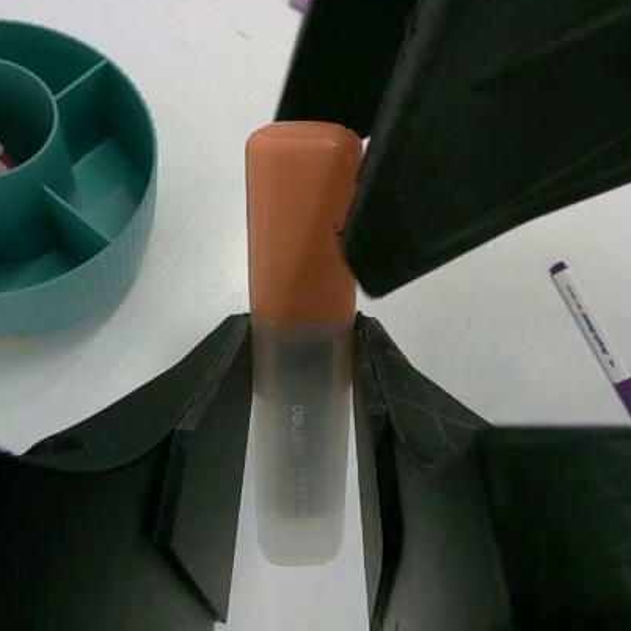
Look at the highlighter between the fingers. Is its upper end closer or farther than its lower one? closer
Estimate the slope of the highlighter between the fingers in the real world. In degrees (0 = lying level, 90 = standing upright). 43 degrees
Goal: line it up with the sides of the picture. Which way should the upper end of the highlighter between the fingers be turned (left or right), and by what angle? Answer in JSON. {"turn": "none", "degrees": 0}
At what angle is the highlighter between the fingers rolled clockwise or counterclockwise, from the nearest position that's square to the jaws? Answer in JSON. {"direction": "clockwise", "degrees": 1}
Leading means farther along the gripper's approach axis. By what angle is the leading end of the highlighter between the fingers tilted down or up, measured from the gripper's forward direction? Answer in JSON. {"direction": "up", "degrees": 61}
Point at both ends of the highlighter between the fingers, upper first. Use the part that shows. column 302, row 122 and column 304, row 564
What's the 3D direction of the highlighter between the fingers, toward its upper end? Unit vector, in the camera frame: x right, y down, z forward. (0.00, -0.89, -0.45)
